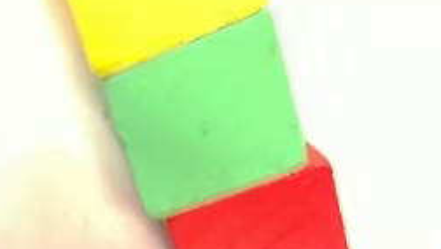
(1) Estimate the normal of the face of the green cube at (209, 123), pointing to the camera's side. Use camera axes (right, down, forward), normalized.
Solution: (0.17, 0.29, -0.94)
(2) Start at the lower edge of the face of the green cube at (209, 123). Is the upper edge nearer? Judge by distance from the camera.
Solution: yes
